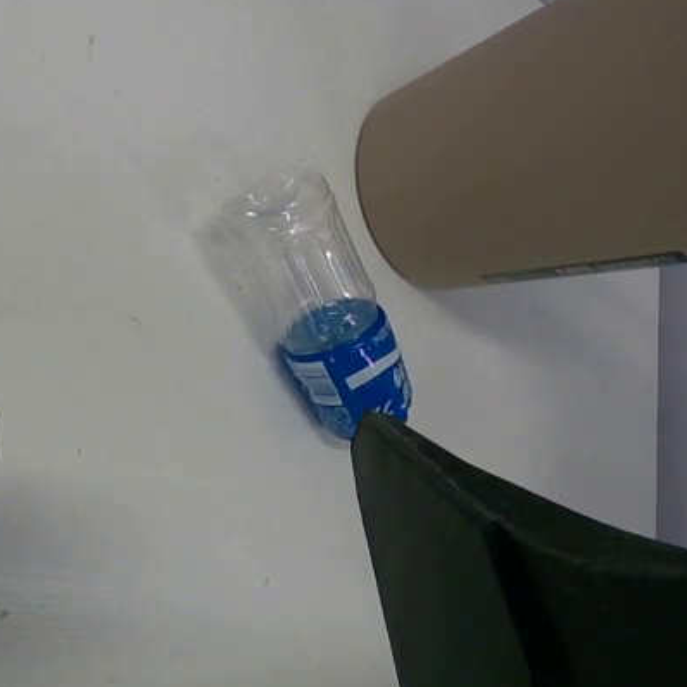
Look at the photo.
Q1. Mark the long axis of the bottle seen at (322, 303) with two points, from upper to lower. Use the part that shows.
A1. (272, 175) and (372, 431)

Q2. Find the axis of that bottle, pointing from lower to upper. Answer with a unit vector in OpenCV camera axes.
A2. [-0.33, -0.86, -0.39]

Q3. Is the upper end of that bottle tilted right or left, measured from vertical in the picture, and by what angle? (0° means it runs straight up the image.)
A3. 21° left

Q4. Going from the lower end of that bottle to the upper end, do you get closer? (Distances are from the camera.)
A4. yes

